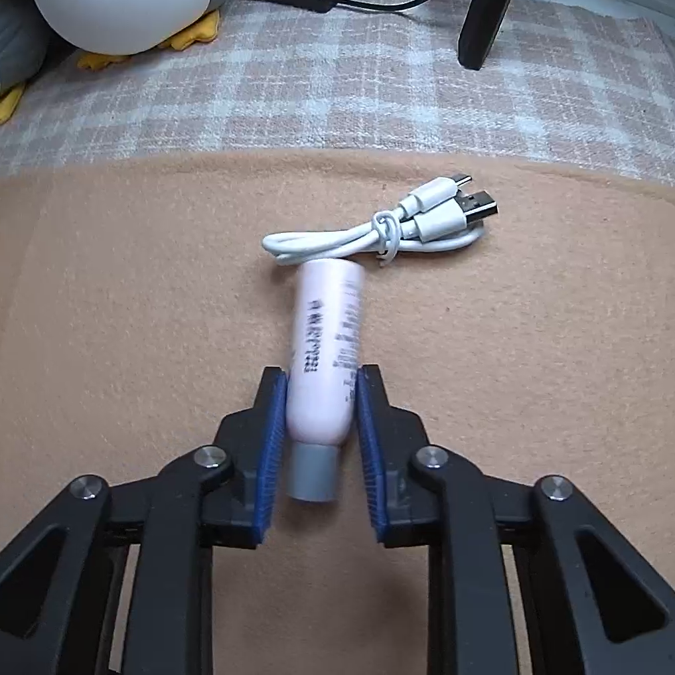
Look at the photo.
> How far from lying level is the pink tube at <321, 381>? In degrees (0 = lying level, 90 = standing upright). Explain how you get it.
Ends: upper <329, 258>; lower <312, 503>
Axis, lower to upper (right, down, forward): (0.06, -0.98, 0.18)
Up: (-0.09, -0.22, -0.97)
Result: 2°
